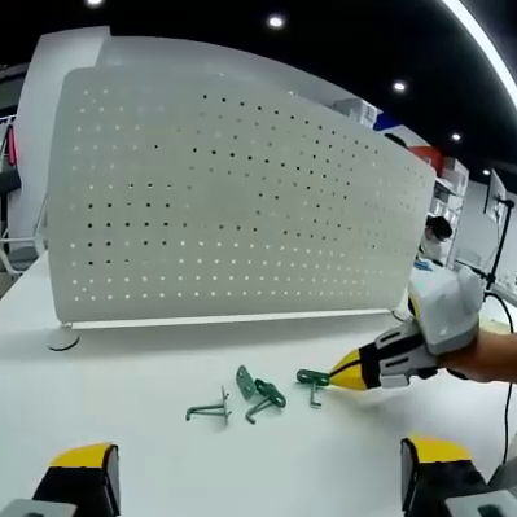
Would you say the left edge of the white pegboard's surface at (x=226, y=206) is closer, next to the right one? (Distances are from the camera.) Yep.
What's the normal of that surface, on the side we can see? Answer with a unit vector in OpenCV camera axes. [0.39, 0.30, -0.87]
